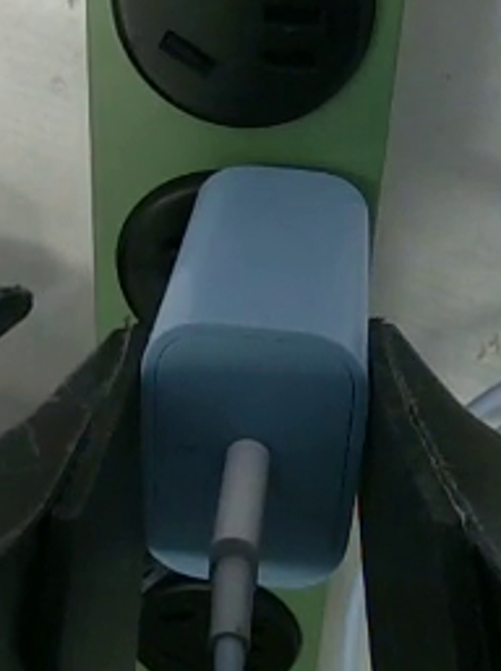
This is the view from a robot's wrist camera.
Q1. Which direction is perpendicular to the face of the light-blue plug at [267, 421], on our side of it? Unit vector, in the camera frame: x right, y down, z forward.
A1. x=-0.15, y=0.49, z=-0.86

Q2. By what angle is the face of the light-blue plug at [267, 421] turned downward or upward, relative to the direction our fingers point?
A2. 27 degrees up

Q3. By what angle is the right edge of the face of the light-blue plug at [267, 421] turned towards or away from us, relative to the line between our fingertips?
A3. 8 degrees towards

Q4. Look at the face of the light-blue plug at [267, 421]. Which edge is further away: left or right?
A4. left

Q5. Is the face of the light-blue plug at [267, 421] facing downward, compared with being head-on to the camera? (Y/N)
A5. Y

